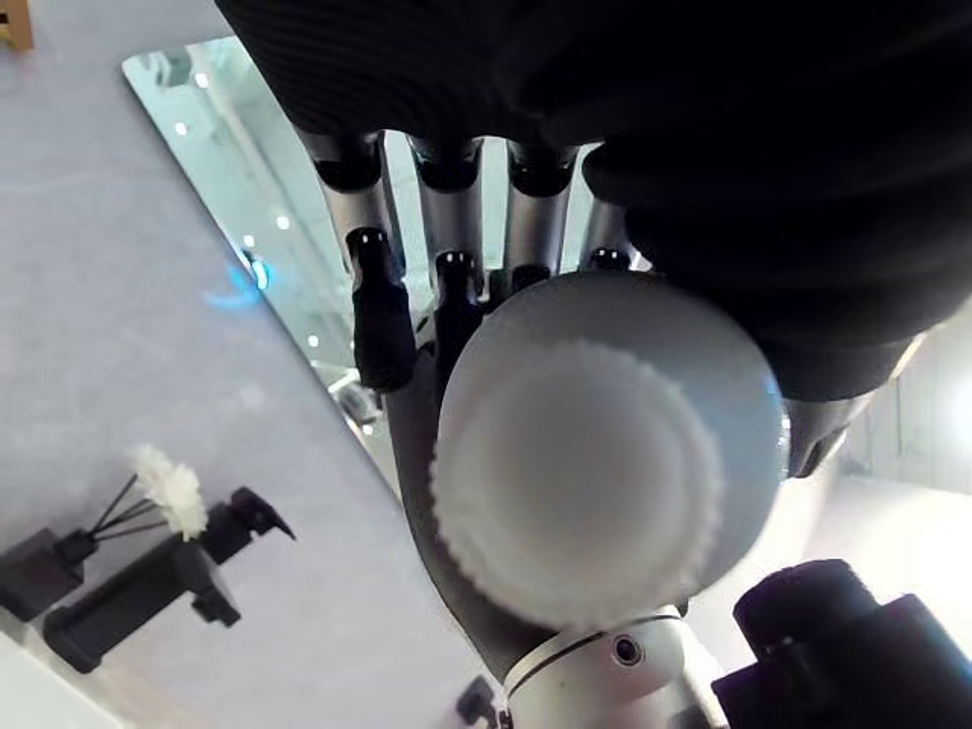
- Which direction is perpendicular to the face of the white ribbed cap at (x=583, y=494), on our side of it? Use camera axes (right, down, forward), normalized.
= x=-0.24, y=0.05, z=-0.97
